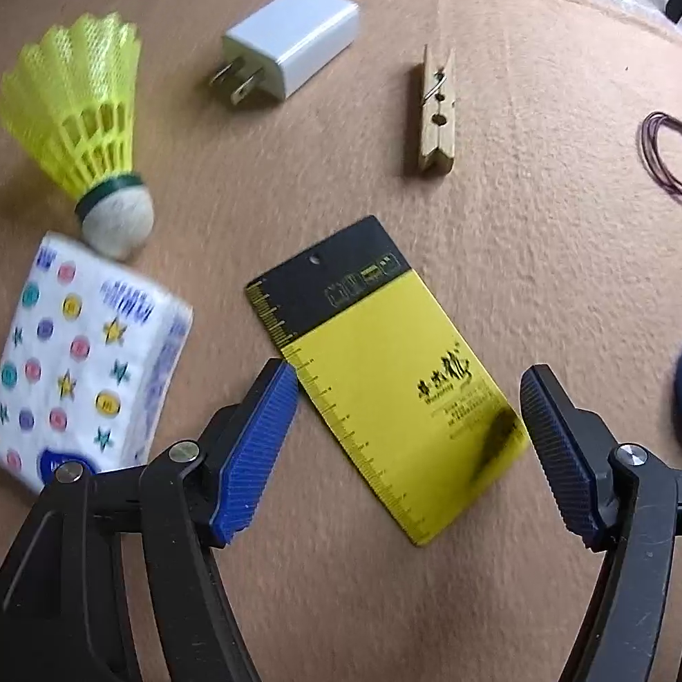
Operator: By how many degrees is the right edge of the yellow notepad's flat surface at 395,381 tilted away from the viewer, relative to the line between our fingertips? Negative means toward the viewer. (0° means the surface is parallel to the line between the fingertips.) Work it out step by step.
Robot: Normal (right, down, forward): (0.00, -0.15, -0.99)
Line between the fingertips: (0.99, 0.02, -0.15)
Result: 8
